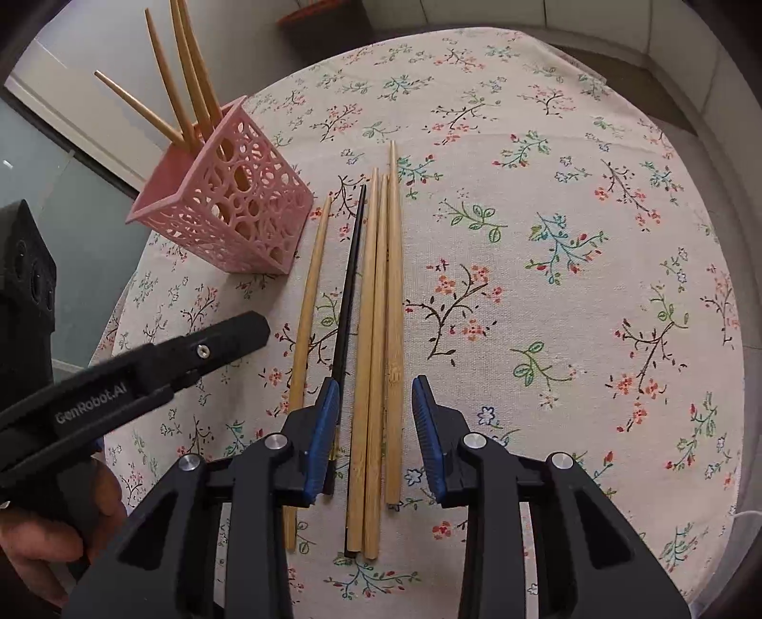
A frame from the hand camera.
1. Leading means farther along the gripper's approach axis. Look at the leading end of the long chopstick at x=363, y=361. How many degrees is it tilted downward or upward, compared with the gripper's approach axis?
Upward by 58 degrees
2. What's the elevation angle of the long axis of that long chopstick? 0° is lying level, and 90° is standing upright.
0 degrees
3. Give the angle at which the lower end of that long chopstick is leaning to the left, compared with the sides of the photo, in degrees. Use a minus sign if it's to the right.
3
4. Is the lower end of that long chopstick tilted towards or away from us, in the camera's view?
Towards us
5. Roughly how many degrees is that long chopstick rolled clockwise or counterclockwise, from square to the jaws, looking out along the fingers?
Clockwise by 3 degrees
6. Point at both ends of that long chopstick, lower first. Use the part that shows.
x=353, y=552 and x=376, y=168
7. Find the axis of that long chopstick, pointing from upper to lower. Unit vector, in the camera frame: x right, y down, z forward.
x=-0.04, y=0.95, z=-0.31
